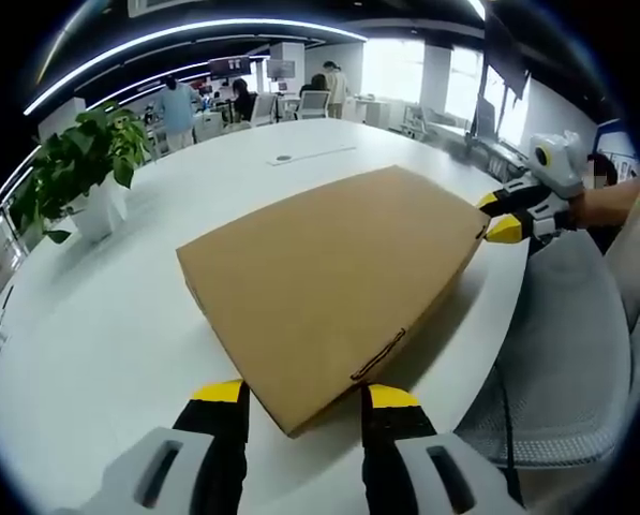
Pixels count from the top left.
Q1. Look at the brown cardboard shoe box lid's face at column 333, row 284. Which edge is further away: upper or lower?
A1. the upper edge

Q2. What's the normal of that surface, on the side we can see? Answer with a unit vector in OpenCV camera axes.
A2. (0.03, -0.73, -0.68)

